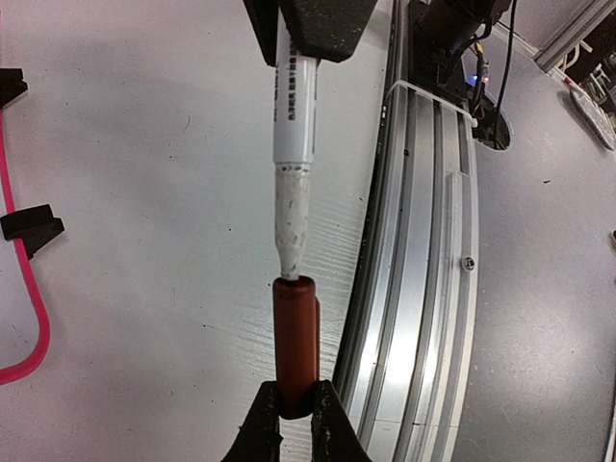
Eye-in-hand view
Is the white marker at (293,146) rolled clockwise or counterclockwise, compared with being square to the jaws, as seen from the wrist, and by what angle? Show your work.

Ends: upper (296,14); lower (290,279)
Axis, lower to upper (right, down, forward): x=0.03, y=-0.98, z=-0.22
Fingers: x=-0.02, y=-0.45, z=0.90
Result: 2 degrees clockwise

